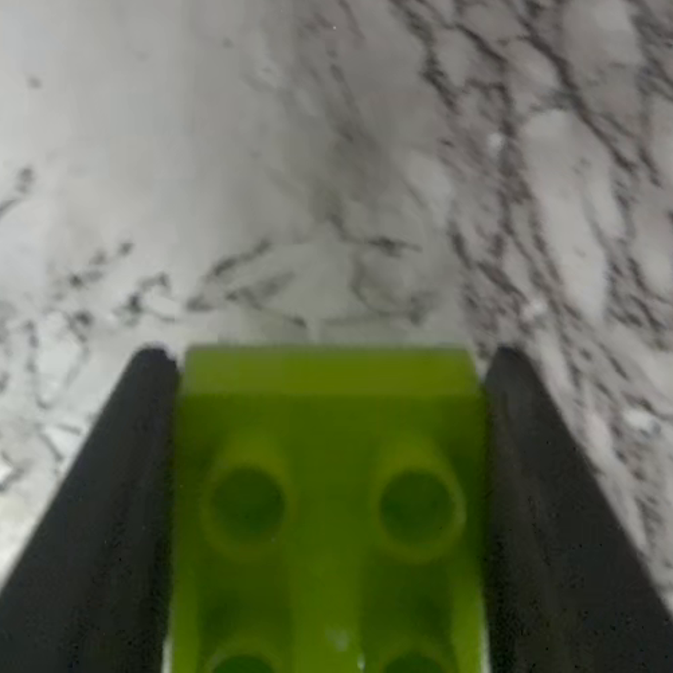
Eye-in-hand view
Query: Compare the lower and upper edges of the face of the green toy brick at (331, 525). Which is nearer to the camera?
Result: Upper.
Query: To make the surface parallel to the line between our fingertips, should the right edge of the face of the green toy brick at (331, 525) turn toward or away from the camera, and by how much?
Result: Turn it 2 deg away from the camera.
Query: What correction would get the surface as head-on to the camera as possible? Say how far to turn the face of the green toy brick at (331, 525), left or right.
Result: Turn it 1 deg right.
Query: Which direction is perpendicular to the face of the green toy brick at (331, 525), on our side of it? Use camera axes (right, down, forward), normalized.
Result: (0.00, 0.36, -0.93)
